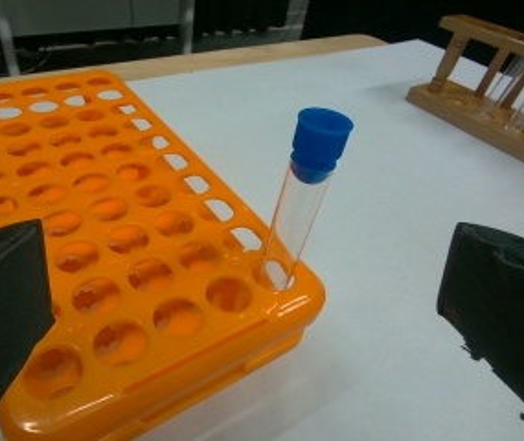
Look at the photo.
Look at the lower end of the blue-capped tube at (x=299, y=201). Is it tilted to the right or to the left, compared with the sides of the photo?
to the left

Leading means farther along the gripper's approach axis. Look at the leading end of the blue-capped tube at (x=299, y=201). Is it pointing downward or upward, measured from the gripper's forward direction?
downward

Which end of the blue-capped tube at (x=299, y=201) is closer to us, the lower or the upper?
the upper end

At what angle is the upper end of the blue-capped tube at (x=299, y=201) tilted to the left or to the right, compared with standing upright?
to the right by 1 degree

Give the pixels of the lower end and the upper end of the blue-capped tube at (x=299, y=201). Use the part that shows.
(x=268, y=288) and (x=332, y=110)

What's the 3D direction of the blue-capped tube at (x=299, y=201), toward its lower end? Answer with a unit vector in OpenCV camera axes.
x=-0.21, y=0.73, z=0.65

